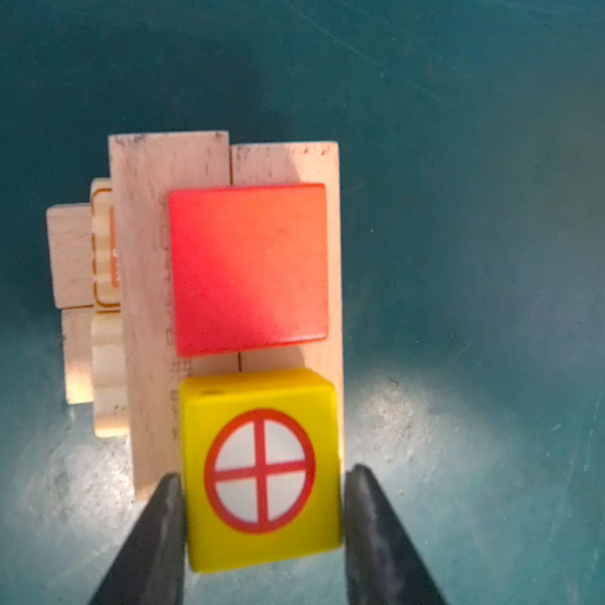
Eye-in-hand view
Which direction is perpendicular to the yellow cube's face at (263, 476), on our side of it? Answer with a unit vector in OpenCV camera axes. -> (0.23, 0.17, -0.96)
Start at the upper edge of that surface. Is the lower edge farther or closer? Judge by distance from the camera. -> Farther
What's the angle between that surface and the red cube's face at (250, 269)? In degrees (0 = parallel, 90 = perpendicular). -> 3 degrees
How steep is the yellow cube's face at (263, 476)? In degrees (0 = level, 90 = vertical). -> 8 degrees
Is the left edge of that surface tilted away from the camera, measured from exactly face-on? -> No
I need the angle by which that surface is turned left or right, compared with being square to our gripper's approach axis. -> 9 degrees right
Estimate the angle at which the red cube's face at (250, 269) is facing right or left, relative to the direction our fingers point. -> 8 degrees right
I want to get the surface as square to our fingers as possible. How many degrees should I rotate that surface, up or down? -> Turn it 24 degrees down
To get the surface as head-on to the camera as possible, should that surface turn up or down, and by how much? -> Turn it 10 degrees up
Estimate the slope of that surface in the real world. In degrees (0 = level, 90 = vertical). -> 7 degrees
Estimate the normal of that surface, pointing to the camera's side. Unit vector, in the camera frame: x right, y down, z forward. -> (0.21, 0.22, -0.95)
